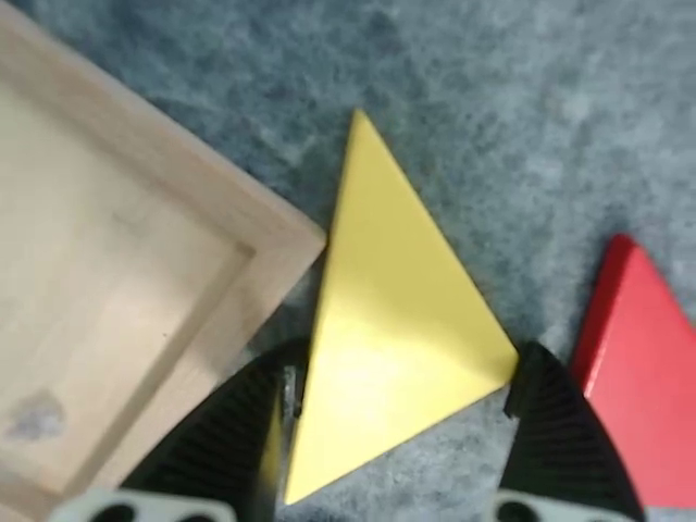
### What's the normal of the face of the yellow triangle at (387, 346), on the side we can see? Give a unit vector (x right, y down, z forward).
x=0.01, y=0.35, z=-0.94

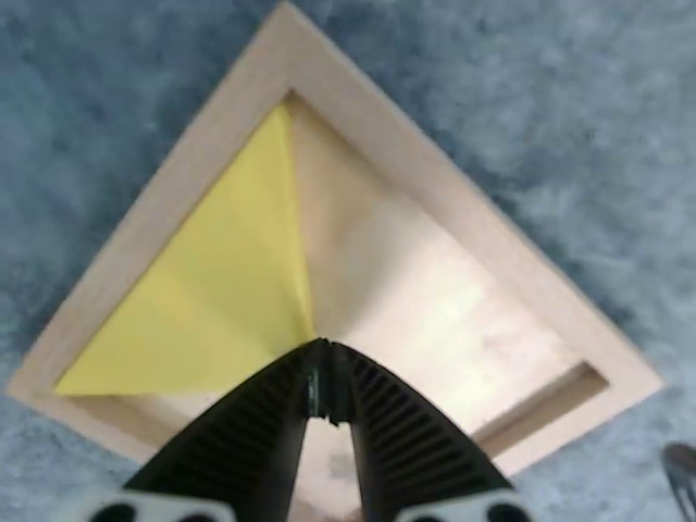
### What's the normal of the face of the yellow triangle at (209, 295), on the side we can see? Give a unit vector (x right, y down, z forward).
x=-0.05, y=0.47, z=-0.88

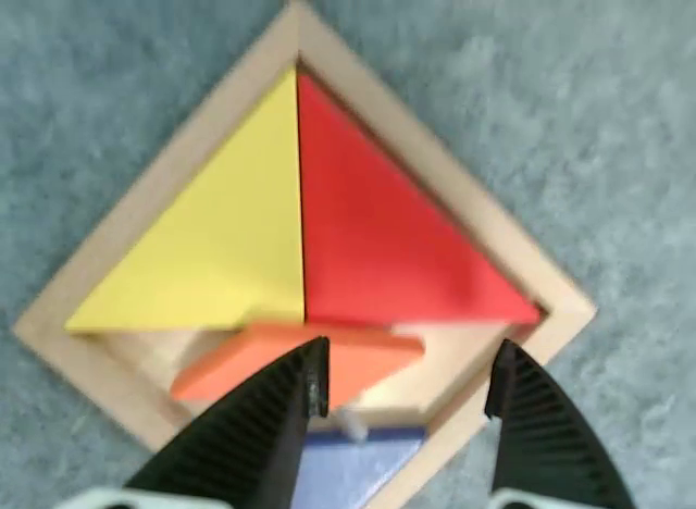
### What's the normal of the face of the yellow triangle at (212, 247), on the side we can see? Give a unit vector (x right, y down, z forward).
x=0.00, y=0.12, z=-0.99

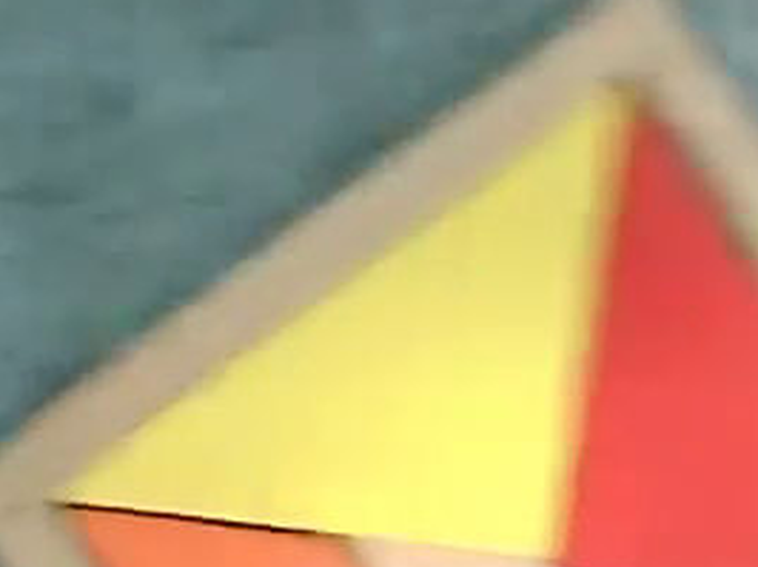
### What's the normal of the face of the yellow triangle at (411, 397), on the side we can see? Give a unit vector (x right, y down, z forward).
x=-0.03, y=-0.12, z=-0.99

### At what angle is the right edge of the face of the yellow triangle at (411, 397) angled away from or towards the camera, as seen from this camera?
0 degrees.

